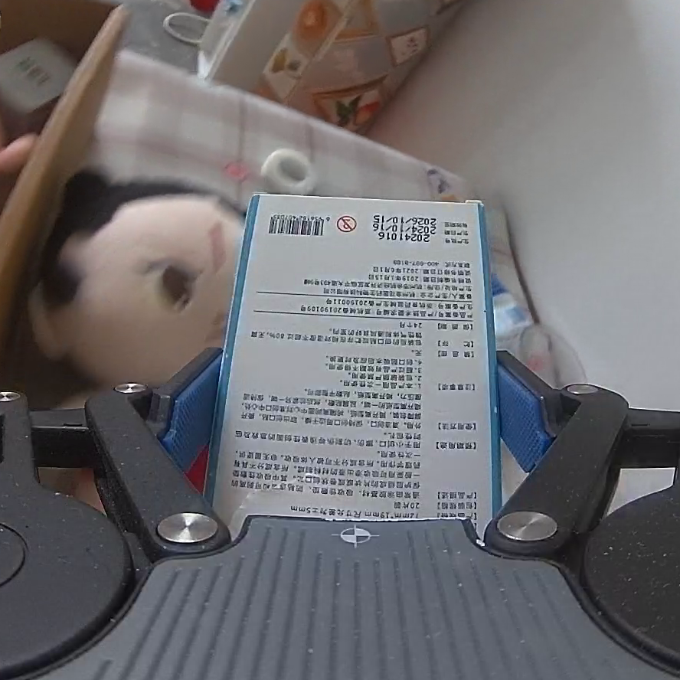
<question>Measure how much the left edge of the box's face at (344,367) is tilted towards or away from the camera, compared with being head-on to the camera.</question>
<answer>away from the camera by 1°</answer>
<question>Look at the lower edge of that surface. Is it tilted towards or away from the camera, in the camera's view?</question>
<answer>towards the camera</answer>
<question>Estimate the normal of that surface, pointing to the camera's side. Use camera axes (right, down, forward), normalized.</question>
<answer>x=-0.02, y=-0.33, z=-0.94</answer>
